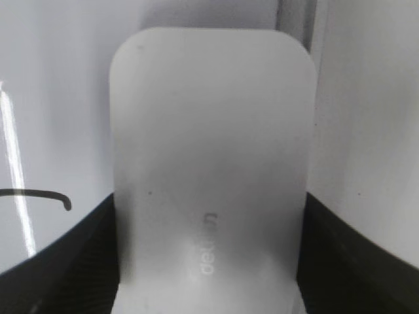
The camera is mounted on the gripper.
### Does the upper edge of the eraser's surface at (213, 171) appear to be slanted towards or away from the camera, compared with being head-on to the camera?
Towards the camera

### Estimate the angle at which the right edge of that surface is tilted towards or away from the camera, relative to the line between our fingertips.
1° towards the camera

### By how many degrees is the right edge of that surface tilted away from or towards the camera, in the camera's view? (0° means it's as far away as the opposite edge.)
1° away from the camera

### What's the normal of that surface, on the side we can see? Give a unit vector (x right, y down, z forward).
x=0.00, y=0.23, z=-0.97

